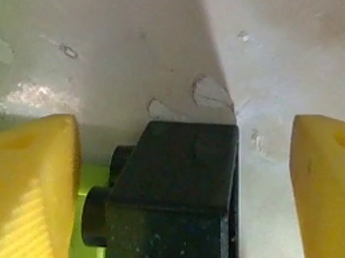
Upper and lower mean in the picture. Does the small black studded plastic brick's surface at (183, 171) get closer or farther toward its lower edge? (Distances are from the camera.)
Closer.

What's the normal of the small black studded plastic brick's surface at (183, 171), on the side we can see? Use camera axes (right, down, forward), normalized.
x=-0.02, y=-0.88, z=-0.48

